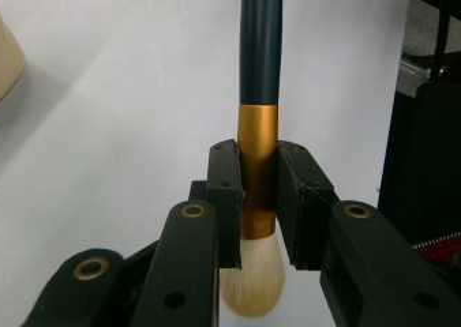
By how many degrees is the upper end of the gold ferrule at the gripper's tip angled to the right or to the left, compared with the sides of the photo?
Left by 1 degree.
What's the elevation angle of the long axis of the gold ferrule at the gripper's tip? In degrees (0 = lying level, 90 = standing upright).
38 degrees.
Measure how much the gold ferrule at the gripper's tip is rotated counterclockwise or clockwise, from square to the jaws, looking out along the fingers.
CCW by 3 degrees.
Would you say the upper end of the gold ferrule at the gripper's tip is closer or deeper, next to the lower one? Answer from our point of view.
Closer.
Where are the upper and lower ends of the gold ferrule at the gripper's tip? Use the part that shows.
[257, 105] and [260, 239]
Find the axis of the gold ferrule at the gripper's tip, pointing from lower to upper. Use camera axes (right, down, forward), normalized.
[-0.05, -0.95, -0.32]
